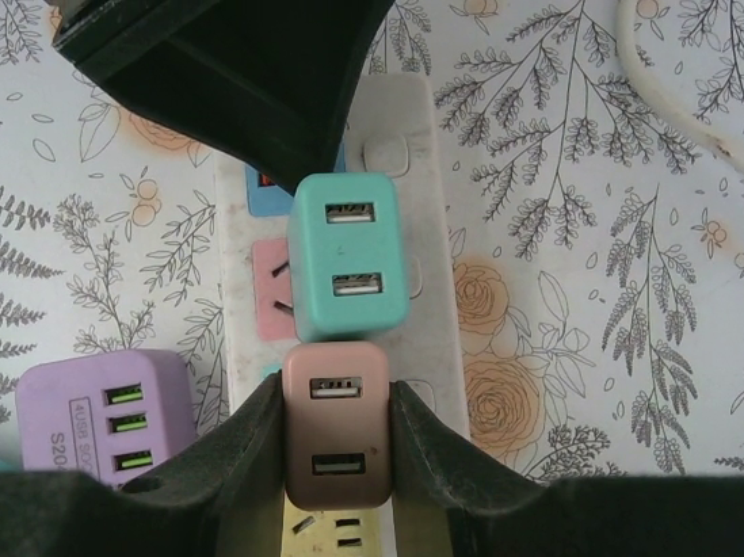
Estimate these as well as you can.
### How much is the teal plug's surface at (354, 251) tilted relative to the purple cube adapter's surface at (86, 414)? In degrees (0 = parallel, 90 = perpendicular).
7 degrees

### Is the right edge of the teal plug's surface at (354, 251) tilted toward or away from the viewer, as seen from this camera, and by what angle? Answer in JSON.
{"direction": "away", "degrees": 7}

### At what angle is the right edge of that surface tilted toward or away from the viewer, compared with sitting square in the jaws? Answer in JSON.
{"direction": "away", "degrees": 6}

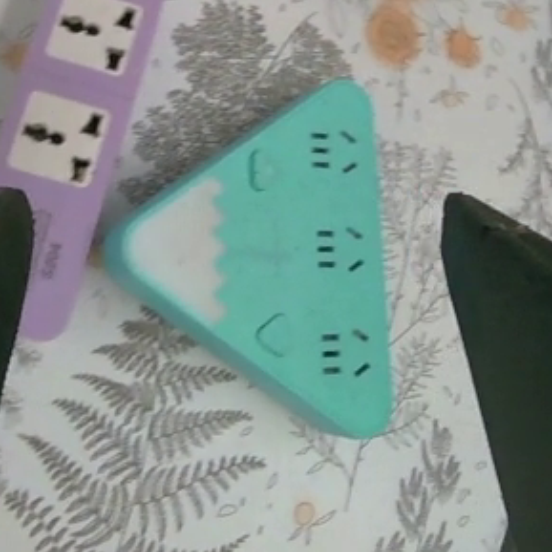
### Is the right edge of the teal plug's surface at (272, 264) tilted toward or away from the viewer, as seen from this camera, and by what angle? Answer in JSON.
{"direction": "away", "degrees": 26}

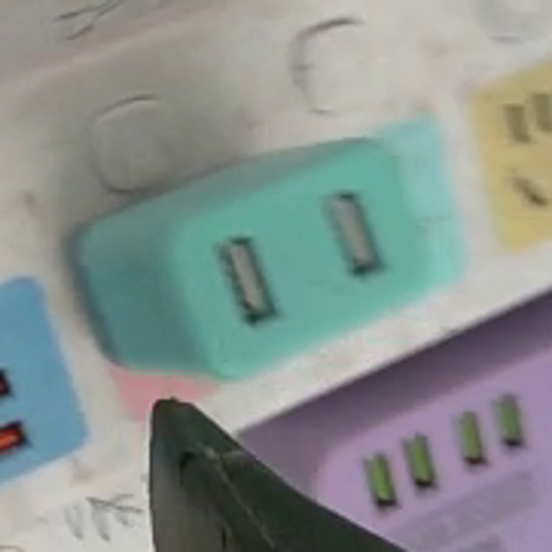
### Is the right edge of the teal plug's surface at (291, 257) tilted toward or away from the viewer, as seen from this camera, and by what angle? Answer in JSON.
{"direction": "away", "degrees": 27}

